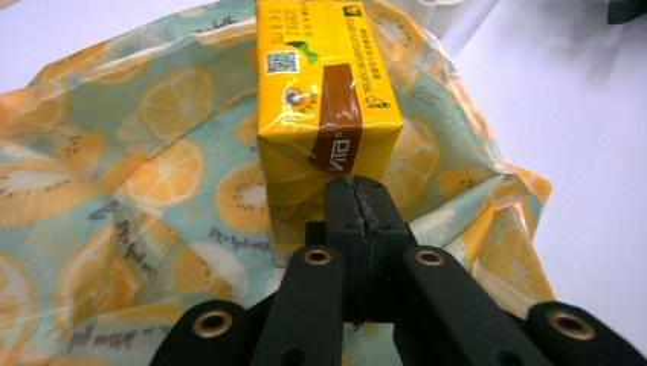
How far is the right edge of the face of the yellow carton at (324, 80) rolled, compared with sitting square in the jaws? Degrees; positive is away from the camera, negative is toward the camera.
5
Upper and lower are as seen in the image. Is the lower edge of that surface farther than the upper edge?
Nope.
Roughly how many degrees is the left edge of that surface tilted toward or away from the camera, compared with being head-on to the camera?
Toward by 7°.
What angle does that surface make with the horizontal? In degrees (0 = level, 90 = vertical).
1°.
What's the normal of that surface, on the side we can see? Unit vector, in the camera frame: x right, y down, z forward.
[0.08, -0.51, -0.86]
